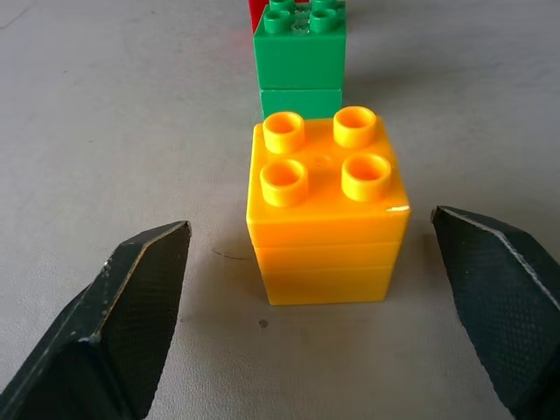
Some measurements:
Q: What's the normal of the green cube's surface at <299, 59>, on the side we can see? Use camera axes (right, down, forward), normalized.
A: (-0.03, 0.70, -0.71)
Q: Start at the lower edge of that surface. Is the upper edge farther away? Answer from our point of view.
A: No
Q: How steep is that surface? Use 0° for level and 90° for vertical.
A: 82 degrees
